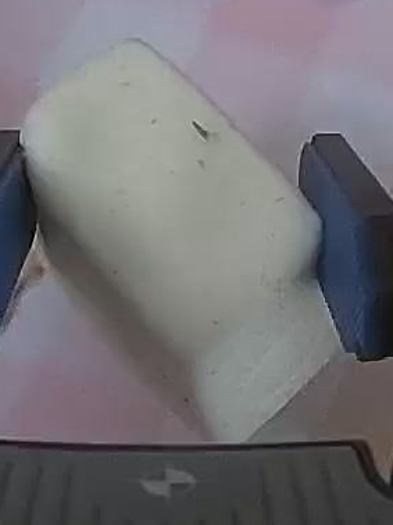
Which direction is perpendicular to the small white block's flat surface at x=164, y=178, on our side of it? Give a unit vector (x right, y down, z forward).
(-0.06, -0.48, -0.88)
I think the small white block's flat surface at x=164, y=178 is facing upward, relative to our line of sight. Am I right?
yes
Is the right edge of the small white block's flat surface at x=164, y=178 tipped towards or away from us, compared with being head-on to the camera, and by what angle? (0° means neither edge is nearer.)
towards us by 6°
